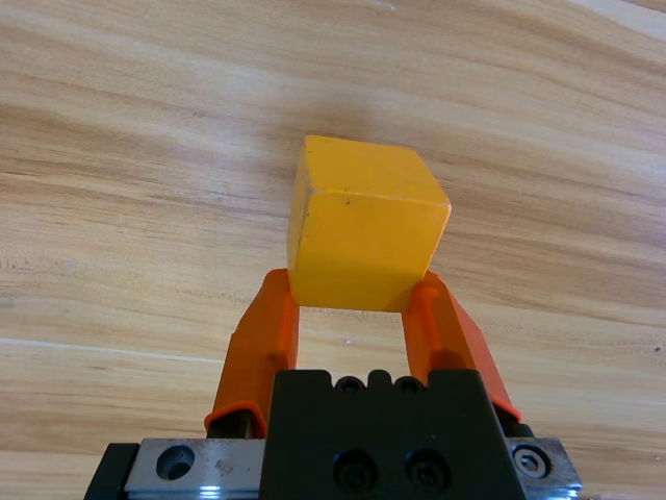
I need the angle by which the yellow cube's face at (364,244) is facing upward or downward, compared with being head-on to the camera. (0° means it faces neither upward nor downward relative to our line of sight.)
Downward by 36 degrees.

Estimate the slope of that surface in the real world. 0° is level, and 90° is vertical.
11 degrees.

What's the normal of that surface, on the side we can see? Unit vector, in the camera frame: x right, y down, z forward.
(0.05, 0.60, -0.80)

